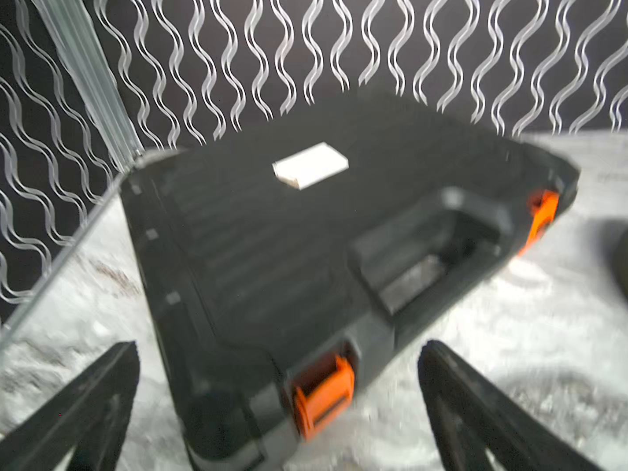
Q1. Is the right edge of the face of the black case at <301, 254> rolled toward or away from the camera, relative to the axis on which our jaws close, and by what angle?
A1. Toward the camera by 4 degrees

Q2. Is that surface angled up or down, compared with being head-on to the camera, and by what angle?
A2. Up by 40 degrees

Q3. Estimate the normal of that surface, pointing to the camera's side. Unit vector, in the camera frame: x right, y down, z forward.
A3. x=0.00, y=-0.68, z=-0.73

